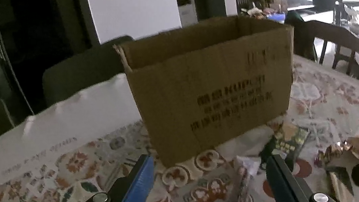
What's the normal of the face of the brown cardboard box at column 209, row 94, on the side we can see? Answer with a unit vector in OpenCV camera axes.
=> x=0.32, y=0.46, z=-0.83
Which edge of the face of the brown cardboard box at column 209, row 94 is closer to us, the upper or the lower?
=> the upper edge
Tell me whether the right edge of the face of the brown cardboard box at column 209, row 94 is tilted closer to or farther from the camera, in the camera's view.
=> farther
